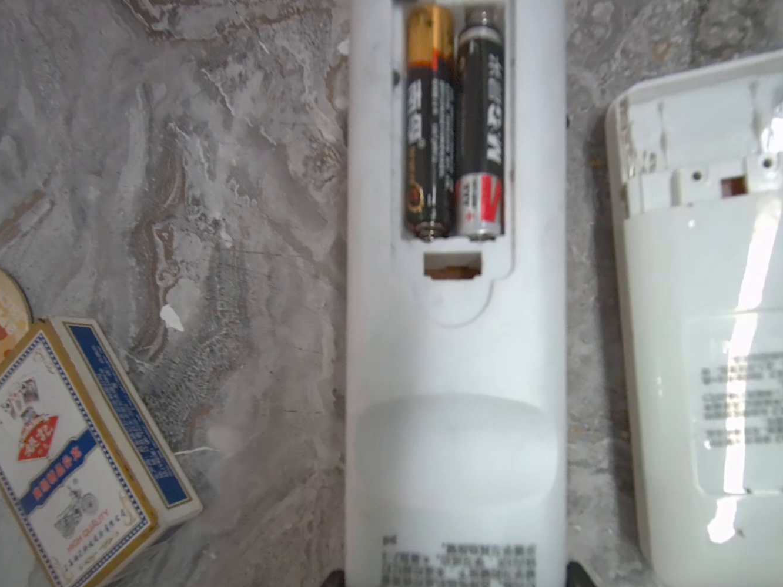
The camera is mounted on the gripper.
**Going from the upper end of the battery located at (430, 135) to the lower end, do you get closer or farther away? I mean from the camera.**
Closer.

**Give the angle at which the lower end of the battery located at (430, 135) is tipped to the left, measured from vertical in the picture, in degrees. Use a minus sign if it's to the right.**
0

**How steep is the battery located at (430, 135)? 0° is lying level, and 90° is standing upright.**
4 deg.

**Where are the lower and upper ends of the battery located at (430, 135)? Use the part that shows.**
(431, 240) and (430, 4)

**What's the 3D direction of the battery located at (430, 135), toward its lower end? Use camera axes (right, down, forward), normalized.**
x=-0.02, y=0.98, z=-0.21

